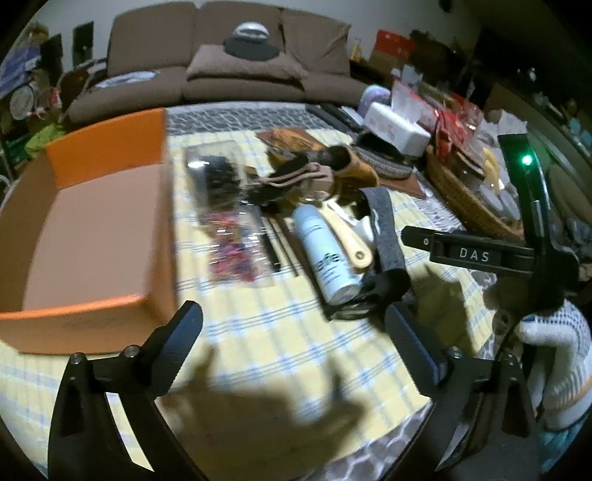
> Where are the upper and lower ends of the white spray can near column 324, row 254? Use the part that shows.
column 299, row 205 and column 348, row 302
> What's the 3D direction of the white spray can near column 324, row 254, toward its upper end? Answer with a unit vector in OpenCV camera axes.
x=-0.30, y=-0.70, z=0.64
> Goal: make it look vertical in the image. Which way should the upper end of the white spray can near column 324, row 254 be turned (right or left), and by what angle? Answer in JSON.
{"turn": "right", "degrees": 27}
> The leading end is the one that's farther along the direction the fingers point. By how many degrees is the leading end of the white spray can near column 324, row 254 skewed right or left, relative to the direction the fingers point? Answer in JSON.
{"direction": "left", "degrees": 20}
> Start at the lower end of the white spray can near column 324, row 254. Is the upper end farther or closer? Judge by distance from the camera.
Farther.
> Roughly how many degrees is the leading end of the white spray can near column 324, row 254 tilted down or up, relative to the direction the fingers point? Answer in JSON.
{"direction": "up", "degrees": 31}
